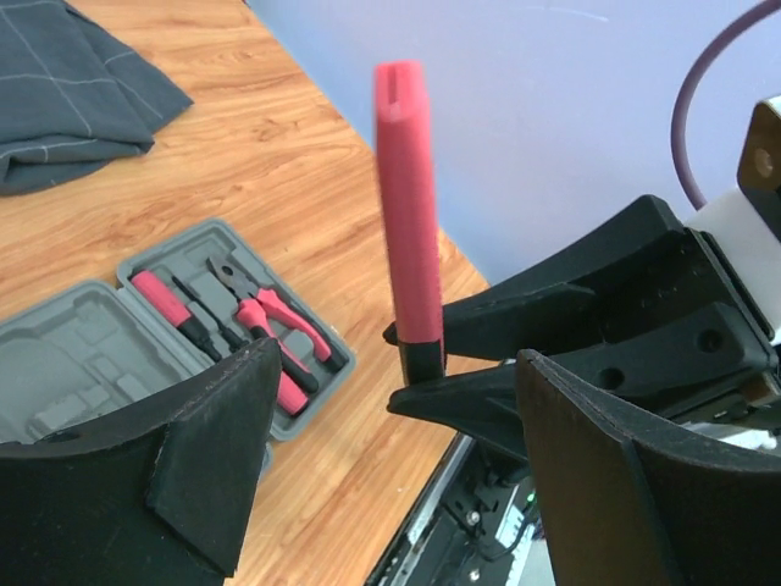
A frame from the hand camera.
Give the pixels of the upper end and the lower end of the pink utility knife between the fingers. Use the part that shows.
(399, 61) and (422, 383)
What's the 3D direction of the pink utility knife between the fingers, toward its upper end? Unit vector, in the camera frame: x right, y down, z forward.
[-0.09, -0.62, -0.78]
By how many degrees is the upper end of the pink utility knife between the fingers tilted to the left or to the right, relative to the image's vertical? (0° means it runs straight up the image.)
Left by 4 degrees
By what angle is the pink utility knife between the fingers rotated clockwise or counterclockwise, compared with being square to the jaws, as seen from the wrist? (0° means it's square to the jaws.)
CCW by 5 degrees
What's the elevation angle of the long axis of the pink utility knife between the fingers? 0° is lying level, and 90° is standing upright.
51 degrees
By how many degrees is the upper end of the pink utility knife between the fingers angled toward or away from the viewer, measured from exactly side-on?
Toward by 50 degrees
